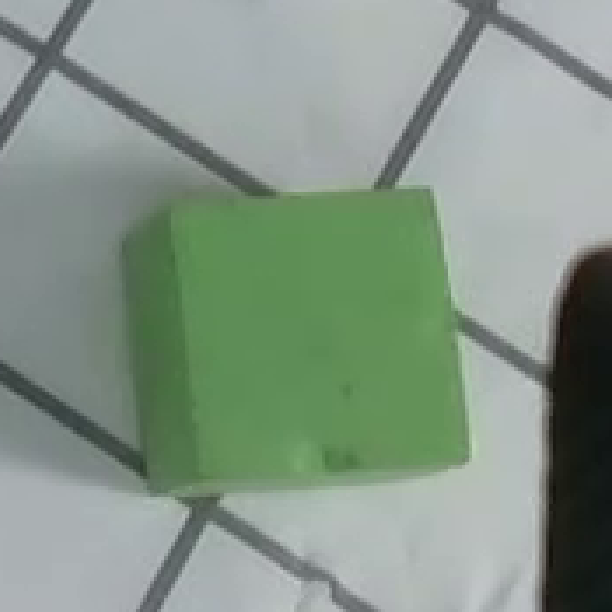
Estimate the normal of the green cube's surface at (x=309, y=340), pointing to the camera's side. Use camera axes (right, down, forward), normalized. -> (0.22, -0.15, -0.96)
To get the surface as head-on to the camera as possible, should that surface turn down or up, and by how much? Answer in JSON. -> {"turn": "down", "degrees": 8}
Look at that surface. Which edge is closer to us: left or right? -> the left edge
